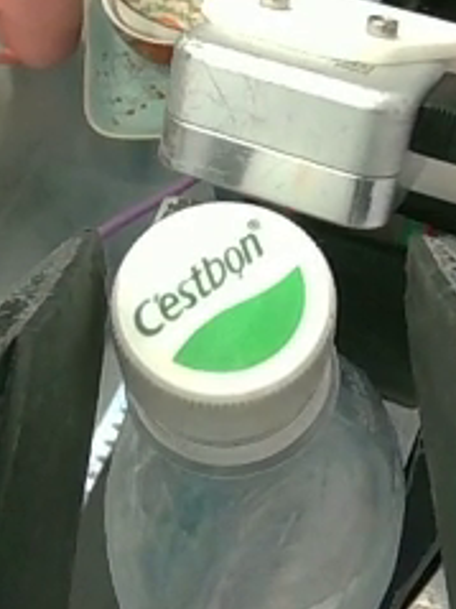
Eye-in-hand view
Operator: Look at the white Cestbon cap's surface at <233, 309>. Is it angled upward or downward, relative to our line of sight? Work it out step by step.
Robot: Normal (right, down, forward): (-0.05, -0.48, -0.88)
Result: upward
